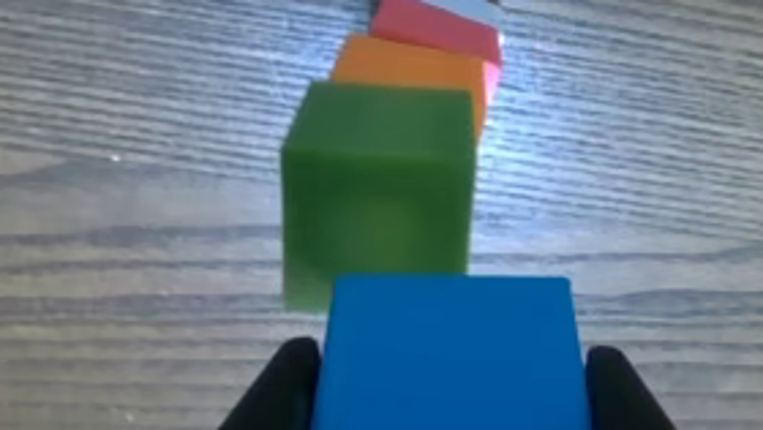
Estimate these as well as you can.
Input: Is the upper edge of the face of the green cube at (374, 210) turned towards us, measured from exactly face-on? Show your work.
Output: Normal (right, down, forward): x=-0.07, y=0.44, z=-0.90
Result: Yes.
